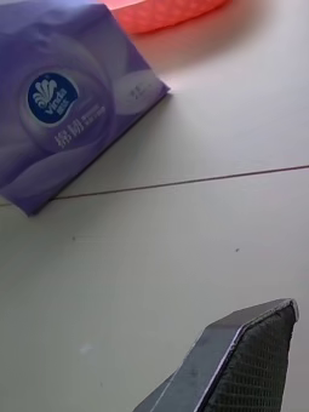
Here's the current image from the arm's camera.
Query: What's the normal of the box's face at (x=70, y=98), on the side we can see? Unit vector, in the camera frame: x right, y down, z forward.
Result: x=0.43, y=0.16, z=-0.89
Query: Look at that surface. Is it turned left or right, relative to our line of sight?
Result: Right
